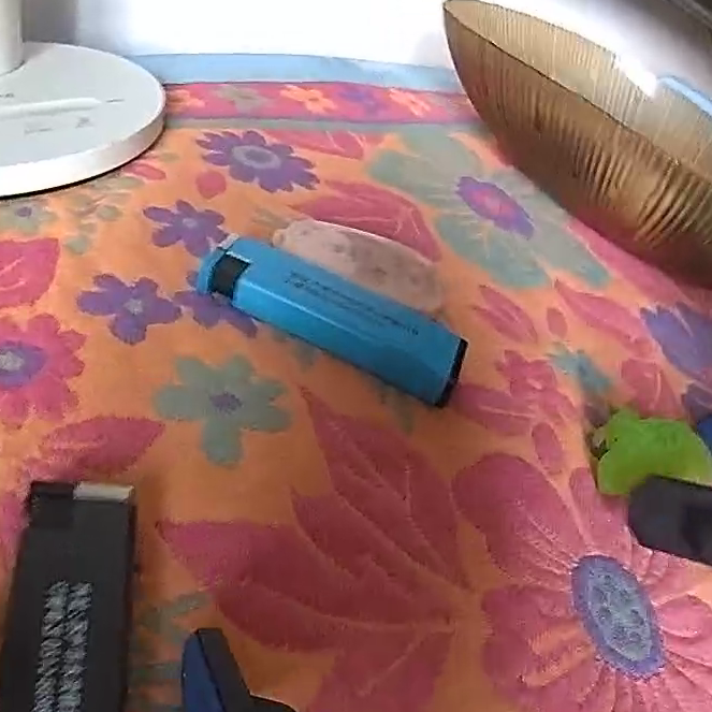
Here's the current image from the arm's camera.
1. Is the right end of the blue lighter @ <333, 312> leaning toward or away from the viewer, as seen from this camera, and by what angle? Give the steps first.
Ends: right <458, 377>; left <204, 254>
Axis, left to right (right, down, forward): [0.90, 0.44, -0.06]
Result: 7 degrees toward the viewer
